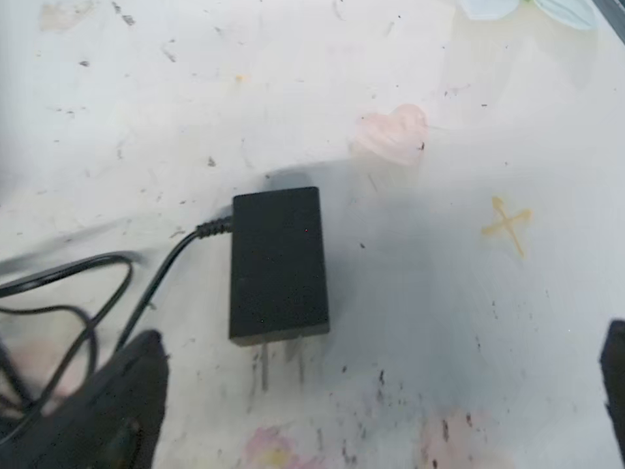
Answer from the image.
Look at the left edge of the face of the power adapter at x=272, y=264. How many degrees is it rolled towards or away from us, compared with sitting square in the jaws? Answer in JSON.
{"direction": "away", "degrees": 4}

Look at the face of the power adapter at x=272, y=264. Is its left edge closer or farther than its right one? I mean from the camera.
farther

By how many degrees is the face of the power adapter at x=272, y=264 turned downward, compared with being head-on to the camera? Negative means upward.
-12

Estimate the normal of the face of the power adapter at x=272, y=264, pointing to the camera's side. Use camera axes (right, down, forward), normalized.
x=-0.19, y=-0.25, z=-0.95

